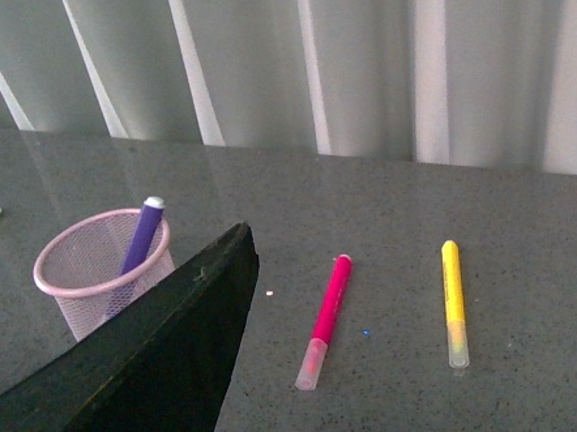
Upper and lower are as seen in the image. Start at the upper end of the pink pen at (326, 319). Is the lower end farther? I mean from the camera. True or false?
false

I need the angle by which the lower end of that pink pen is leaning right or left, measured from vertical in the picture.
18° left

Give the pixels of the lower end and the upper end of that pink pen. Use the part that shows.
(303, 390) and (347, 255)

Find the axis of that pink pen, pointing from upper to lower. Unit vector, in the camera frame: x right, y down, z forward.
x=-0.30, y=0.63, z=-0.71

